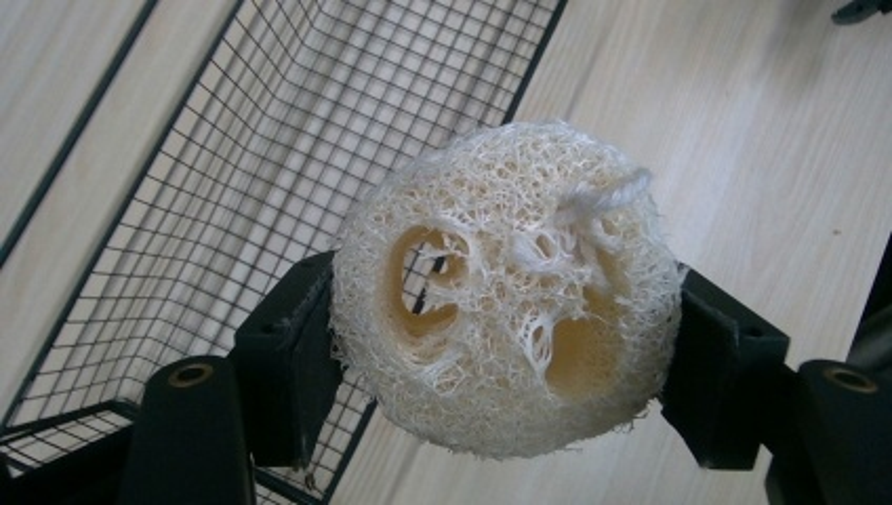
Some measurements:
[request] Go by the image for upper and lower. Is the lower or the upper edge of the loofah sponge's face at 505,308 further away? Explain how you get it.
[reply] Normal (right, down, forward): [-0.08, 0.17, -0.98]
Result: The lower edge.
